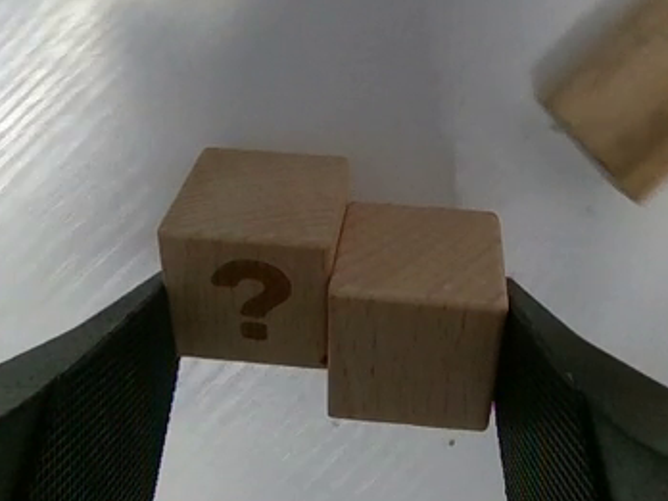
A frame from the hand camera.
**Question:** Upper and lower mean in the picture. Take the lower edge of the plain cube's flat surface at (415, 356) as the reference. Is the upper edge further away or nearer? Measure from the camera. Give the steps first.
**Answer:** Normal (right, down, forward): x=-0.11, y=0.56, z=-0.82
Result: nearer

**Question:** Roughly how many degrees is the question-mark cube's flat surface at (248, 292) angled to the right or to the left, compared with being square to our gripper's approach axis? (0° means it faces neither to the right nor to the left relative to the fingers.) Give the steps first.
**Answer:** Normal (right, down, forward): x=-0.13, y=0.54, z=-0.83
Fingers: x=0.04, y=-0.81, z=0.58
Result: to the left by 5 degrees

